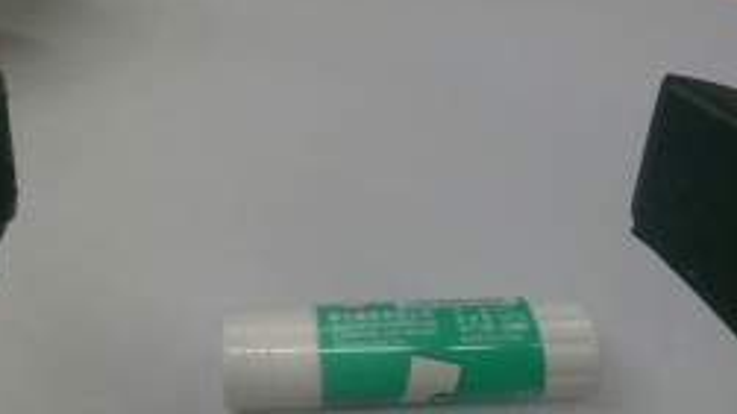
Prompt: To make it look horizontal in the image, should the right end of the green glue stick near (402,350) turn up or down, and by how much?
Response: Turn it 2 degrees down.

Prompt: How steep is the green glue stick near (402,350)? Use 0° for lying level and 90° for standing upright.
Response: 0 degrees.

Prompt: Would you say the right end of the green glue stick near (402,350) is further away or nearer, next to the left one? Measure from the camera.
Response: Further away.

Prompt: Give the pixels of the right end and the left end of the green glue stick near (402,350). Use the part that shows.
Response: (598,344) and (224,355)

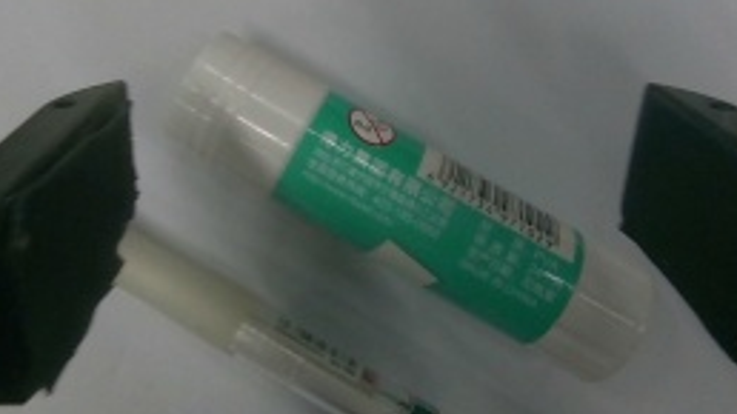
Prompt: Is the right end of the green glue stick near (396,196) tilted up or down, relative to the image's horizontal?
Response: Down.

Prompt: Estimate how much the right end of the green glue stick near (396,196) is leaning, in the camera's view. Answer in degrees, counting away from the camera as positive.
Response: 7

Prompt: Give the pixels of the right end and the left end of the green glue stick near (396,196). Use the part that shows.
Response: (641,338) and (186,73)

